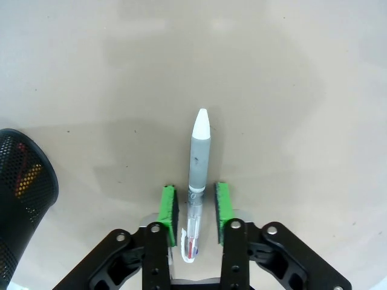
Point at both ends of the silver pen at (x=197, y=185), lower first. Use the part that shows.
(x=189, y=262) and (x=204, y=108)
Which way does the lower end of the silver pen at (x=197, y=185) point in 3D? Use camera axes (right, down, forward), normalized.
x=-0.06, y=0.88, z=0.48
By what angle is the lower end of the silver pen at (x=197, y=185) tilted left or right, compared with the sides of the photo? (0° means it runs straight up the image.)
5° left
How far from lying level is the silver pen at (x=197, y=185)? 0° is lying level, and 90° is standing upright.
1°
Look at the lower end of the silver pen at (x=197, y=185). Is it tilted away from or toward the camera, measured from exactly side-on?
away from the camera
